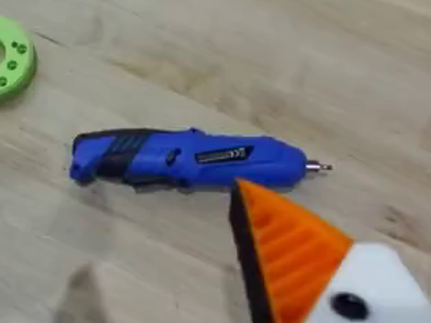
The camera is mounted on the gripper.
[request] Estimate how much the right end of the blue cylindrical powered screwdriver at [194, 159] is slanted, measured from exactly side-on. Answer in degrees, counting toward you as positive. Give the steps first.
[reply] Ends: right [331, 166]; left [71, 153]
Axis, left to right (right, down, forward): x=0.99, y=0.05, z=0.12
Result: -5
